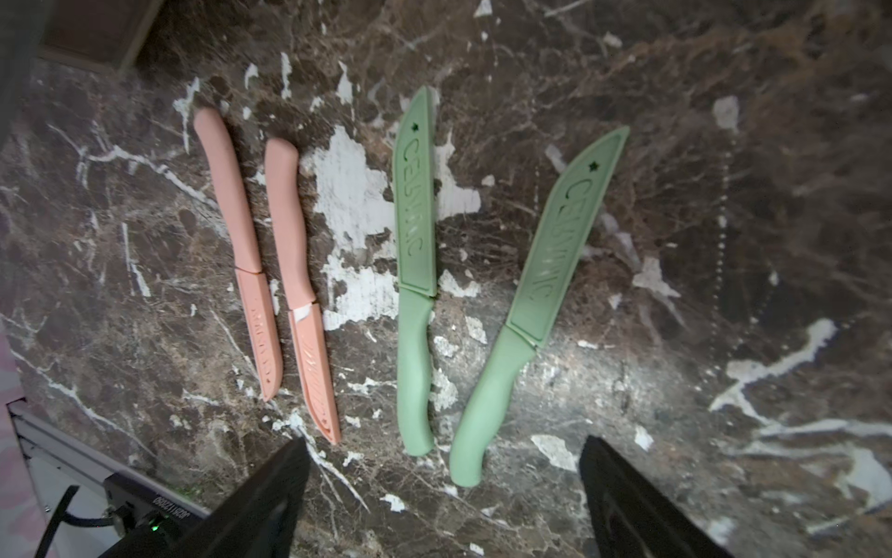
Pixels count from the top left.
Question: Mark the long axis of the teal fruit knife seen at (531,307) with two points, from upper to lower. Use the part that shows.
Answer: (612,122) and (454,483)

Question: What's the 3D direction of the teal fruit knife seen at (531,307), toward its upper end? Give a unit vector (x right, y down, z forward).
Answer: x=0.33, y=-0.90, z=-0.30

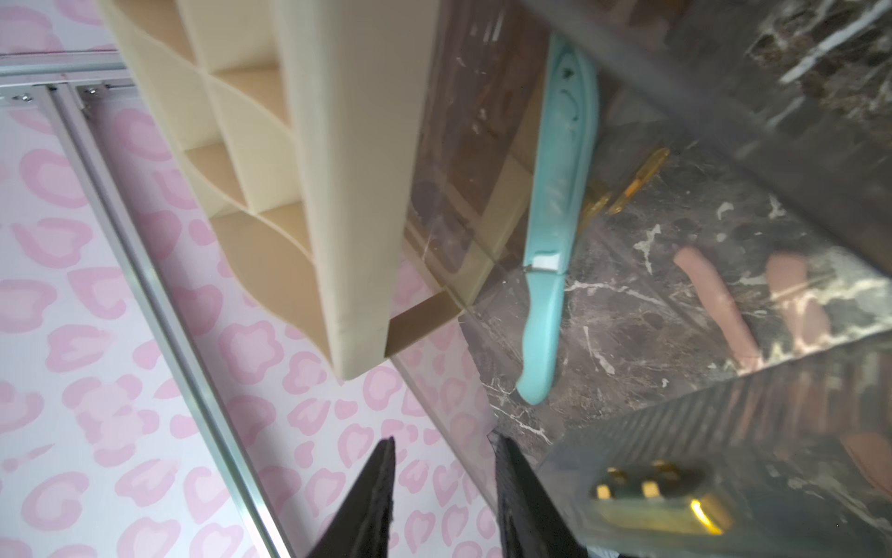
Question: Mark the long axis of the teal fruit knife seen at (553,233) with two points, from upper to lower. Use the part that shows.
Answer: (579,30) and (532,404)

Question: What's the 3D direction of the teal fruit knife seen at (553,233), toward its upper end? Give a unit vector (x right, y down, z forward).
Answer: x=-0.05, y=-0.85, z=-0.52

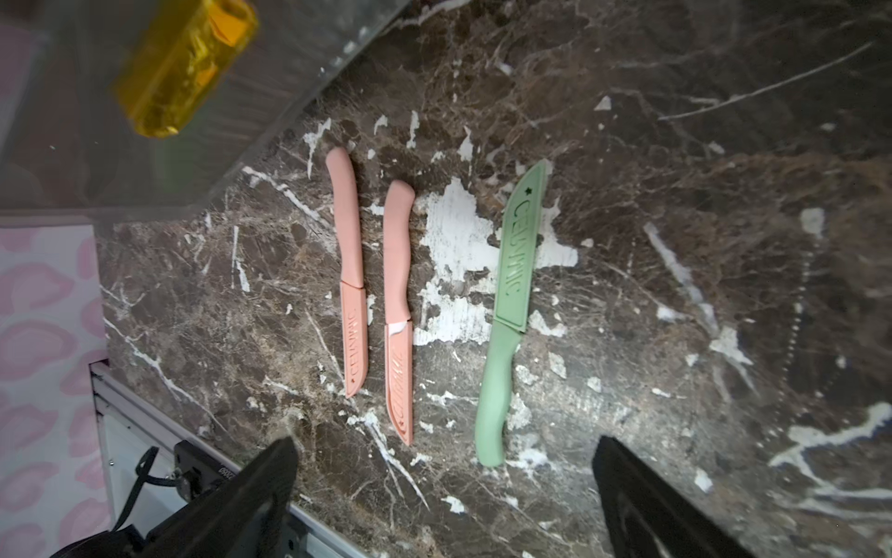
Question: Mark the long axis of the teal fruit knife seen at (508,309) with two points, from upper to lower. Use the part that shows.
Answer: (531,160) and (484,465)

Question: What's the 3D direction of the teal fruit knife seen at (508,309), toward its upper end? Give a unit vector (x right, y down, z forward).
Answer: x=0.12, y=-0.98, z=-0.19

